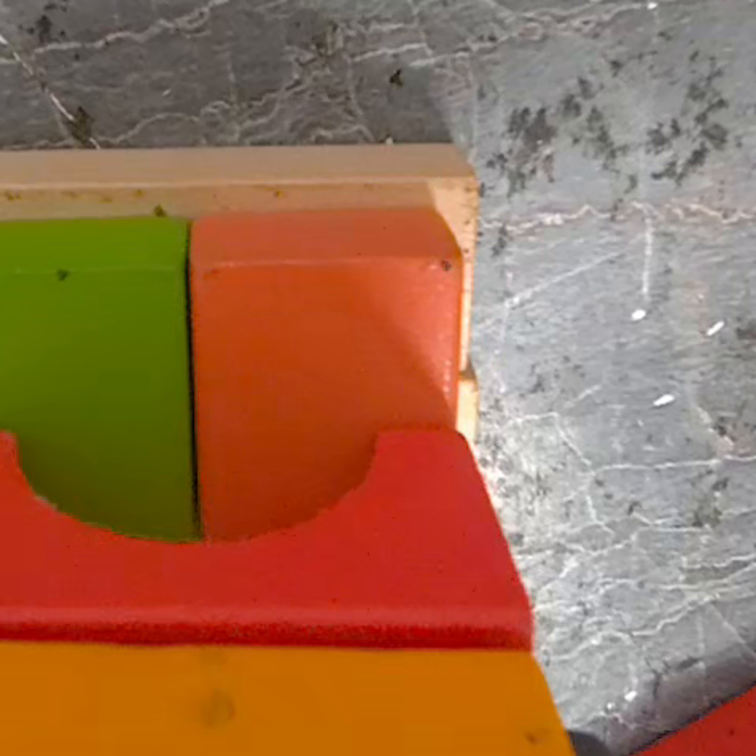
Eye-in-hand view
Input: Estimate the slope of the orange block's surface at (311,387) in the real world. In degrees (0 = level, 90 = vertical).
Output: 6 degrees
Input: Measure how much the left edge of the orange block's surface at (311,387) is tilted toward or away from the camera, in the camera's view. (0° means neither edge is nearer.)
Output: toward by 3 degrees
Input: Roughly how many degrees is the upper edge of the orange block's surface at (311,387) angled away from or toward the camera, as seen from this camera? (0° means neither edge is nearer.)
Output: toward by 22 degrees
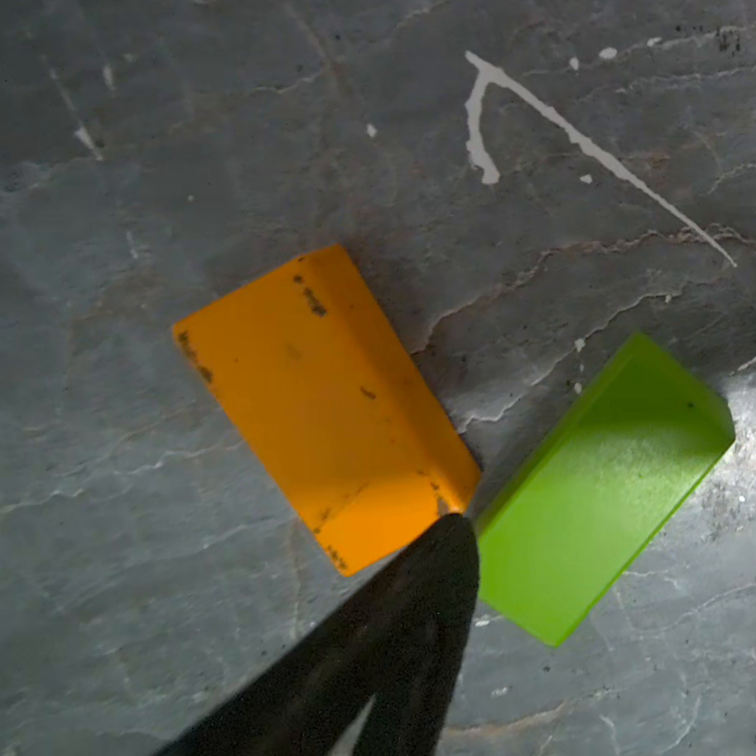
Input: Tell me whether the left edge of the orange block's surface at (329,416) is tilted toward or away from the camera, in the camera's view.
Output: away
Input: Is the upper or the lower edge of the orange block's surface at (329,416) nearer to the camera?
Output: upper
